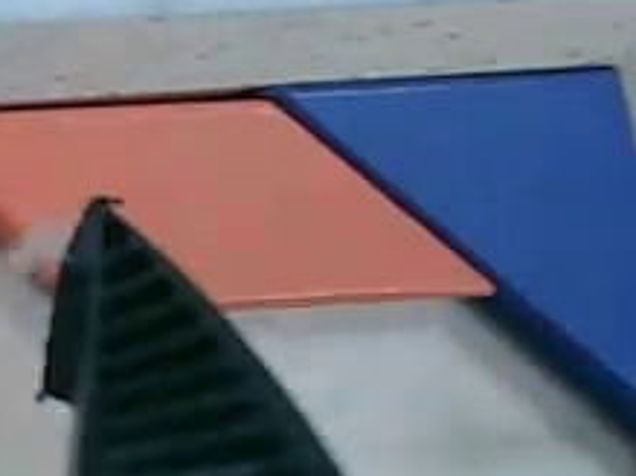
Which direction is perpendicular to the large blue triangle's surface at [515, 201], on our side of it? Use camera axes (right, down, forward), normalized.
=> x=0.51, y=-0.09, z=-0.86
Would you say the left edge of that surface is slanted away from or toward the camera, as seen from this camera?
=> Toward.
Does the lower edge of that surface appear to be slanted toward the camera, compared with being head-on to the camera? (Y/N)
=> Y
